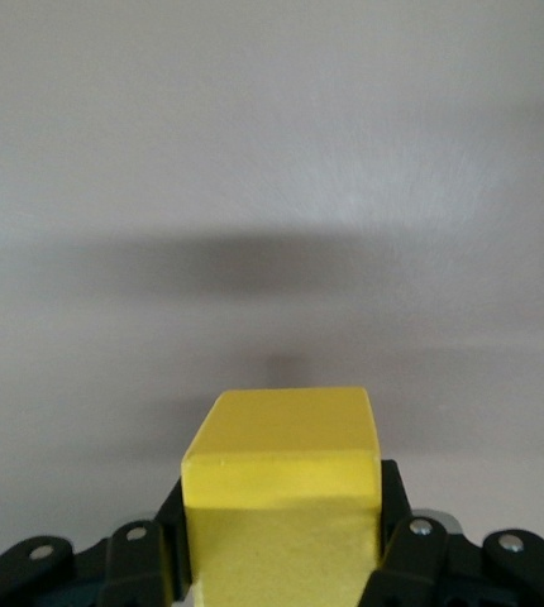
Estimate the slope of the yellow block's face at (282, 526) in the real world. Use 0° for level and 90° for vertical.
4 deg
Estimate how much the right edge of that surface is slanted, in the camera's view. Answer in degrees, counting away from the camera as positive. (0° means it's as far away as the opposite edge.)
-3
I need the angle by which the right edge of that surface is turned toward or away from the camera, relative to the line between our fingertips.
1 deg away
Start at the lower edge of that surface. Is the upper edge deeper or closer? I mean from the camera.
closer
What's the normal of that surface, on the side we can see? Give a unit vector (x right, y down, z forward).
[-0.08, 0.07, -0.99]
